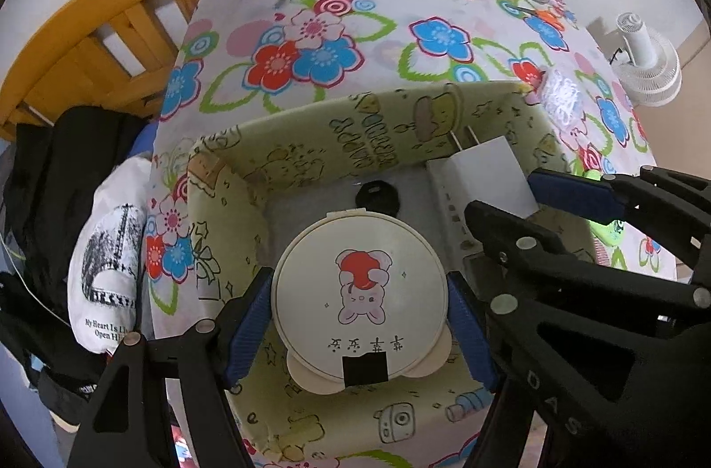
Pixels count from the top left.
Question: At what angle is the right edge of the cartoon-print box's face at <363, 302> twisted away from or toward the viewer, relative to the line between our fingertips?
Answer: Away by 2 deg

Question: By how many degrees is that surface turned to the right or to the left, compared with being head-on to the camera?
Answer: Right by 4 deg

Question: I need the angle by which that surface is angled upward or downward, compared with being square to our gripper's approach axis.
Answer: Up by 38 deg

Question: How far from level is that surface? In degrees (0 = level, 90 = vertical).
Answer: 7 deg

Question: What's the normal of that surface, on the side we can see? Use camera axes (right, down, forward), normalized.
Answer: [0.03, -0.27, -0.96]

